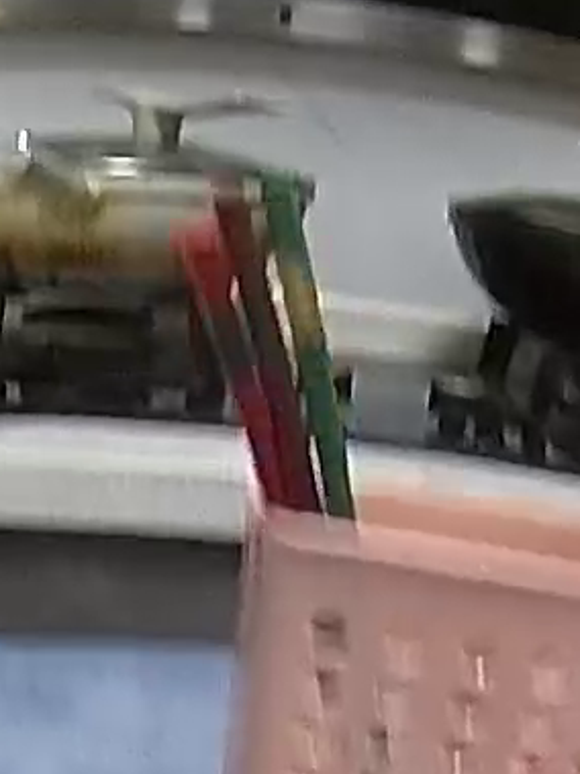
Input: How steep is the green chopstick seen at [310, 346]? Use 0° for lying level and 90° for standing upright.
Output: 73 degrees.
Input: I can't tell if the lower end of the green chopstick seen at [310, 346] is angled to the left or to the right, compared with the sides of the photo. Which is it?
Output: To the right.
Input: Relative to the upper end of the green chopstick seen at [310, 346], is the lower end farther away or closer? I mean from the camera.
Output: Farther away.
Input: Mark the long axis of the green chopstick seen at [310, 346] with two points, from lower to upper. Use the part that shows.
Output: [342, 520] and [273, 173]
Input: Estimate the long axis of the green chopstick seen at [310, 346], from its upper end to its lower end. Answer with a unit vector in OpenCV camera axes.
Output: x=0.16, y=0.96, z=0.24
